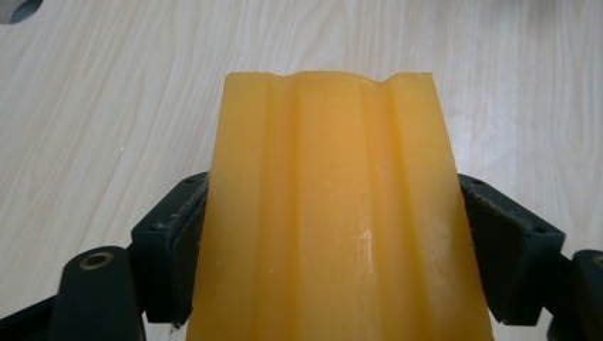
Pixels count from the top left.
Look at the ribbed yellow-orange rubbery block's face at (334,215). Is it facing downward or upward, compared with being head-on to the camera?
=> up
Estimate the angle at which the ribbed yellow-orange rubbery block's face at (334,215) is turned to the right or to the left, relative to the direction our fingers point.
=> left by 1°
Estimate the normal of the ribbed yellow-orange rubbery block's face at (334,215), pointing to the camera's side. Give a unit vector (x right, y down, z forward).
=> x=-0.01, y=-0.36, z=-0.93
